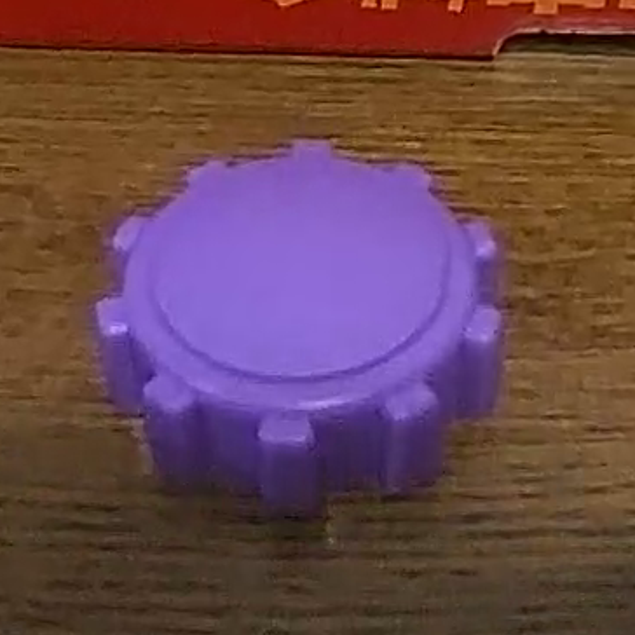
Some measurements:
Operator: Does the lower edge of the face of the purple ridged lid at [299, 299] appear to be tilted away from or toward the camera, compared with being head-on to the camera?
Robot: toward the camera
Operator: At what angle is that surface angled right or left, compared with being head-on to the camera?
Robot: left by 3°
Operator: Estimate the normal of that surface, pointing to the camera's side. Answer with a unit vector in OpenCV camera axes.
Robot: x=-0.03, y=-0.64, z=-0.77
